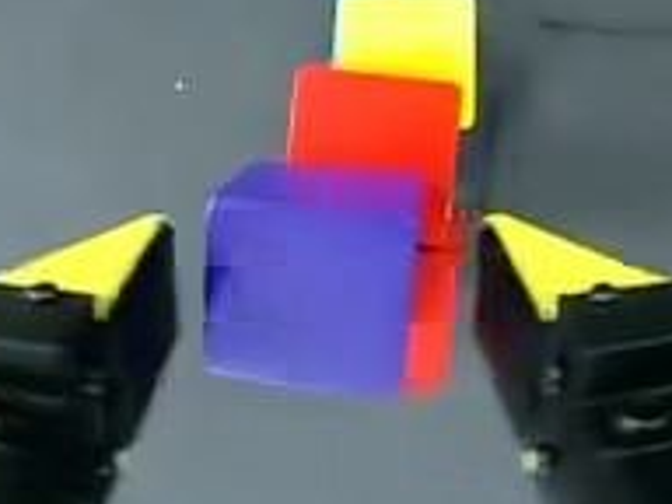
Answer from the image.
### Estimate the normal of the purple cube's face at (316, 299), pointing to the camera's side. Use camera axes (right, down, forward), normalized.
x=-0.05, y=0.36, z=-0.93

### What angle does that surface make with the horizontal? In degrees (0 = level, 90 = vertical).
7 degrees

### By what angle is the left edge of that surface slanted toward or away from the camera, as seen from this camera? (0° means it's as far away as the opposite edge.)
5 degrees away

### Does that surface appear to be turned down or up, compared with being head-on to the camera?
down

